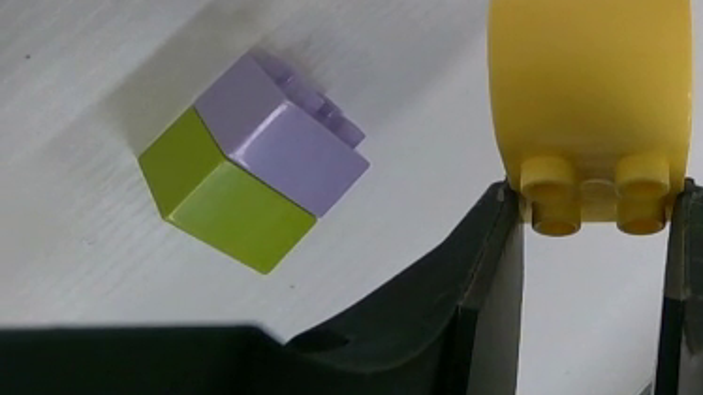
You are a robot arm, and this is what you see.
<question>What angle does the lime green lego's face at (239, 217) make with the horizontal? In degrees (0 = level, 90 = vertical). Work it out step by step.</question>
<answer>Normal (right, down, forward): (0.32, 0.52, -0.79)
Up: (0.37, 0.47, -0.80)
Result: 4°</answer>
